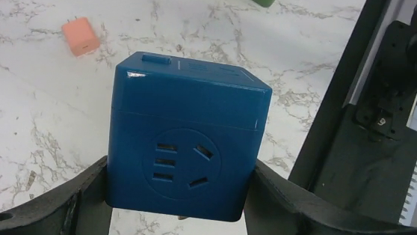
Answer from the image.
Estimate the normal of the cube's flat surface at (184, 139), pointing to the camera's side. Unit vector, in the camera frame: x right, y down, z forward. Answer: x=0.11, y=0.28, z=-0.95
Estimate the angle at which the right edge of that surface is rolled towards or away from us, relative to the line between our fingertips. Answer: away by 2°
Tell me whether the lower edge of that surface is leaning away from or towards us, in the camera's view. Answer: away
